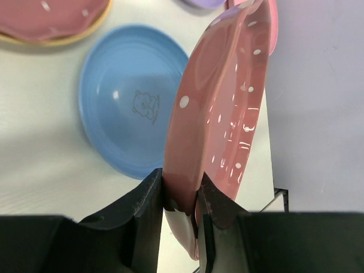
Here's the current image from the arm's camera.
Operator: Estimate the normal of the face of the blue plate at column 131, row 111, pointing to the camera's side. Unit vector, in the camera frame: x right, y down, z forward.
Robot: x=0.70, y=-0.01, z=-0.71
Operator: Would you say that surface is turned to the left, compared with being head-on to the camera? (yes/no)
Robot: no
